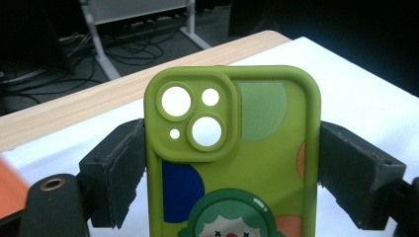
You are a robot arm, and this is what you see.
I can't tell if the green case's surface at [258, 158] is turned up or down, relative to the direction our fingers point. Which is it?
up

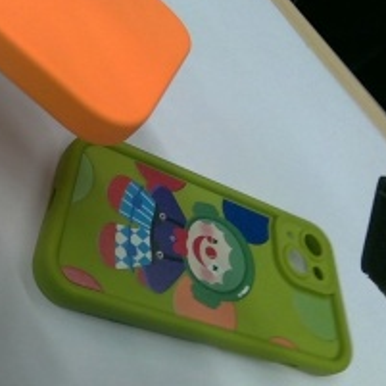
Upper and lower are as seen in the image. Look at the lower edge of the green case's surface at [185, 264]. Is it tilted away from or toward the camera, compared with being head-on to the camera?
toward

